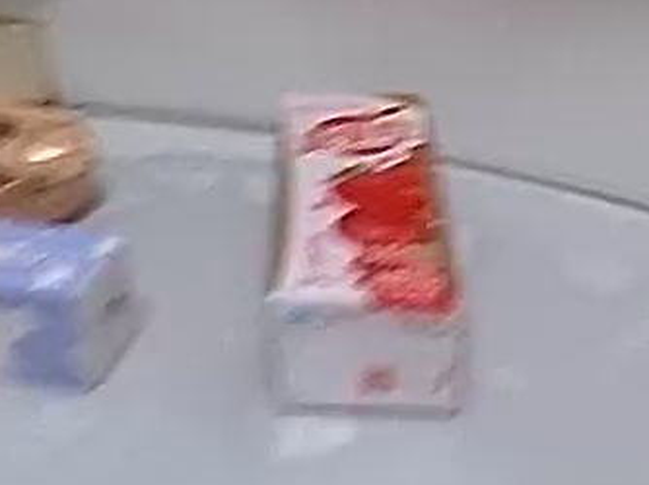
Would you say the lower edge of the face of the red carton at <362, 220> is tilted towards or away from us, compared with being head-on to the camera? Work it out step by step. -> Normal (right, down, forward): [-0.01, -0.85, -0.53]
Result: towards us
